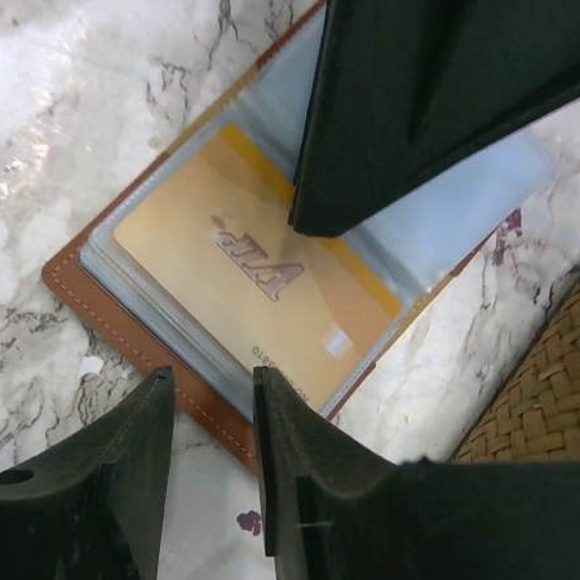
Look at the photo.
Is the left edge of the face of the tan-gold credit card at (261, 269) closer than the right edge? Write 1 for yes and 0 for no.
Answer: 1
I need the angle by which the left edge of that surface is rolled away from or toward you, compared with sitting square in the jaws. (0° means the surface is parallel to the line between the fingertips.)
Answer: 15° toward
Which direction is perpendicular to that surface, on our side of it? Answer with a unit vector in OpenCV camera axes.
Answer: [0.35, -0.07, -0.93]
